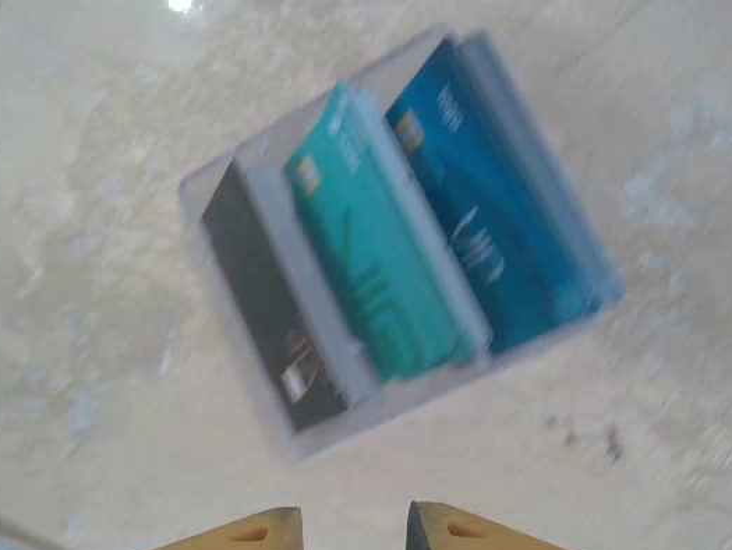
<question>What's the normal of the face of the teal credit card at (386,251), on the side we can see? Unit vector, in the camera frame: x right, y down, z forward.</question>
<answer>x=-0.70, y=0.18, z=-0.69</answer>
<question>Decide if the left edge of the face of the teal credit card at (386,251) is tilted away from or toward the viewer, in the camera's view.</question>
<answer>Away.</answer>
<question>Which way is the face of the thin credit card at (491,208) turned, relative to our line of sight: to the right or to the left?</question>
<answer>Left.</answer>
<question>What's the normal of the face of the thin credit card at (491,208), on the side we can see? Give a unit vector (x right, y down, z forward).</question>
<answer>x=-0.70, y=0.18, z=-0.69</answer>
